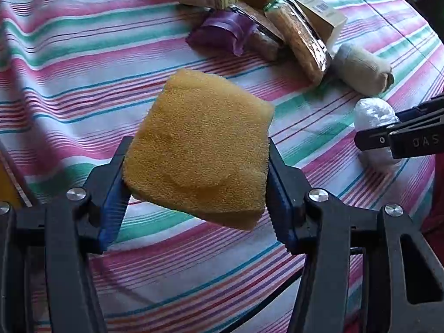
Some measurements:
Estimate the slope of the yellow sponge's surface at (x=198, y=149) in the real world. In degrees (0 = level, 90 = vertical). 10 degrees
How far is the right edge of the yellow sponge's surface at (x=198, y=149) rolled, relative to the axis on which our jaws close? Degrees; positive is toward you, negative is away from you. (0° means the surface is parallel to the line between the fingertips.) 1
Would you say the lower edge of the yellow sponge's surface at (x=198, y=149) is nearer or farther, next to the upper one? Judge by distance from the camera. nearer
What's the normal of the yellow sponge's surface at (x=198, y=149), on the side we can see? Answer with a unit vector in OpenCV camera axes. [0.08, -0.37, -0.93]
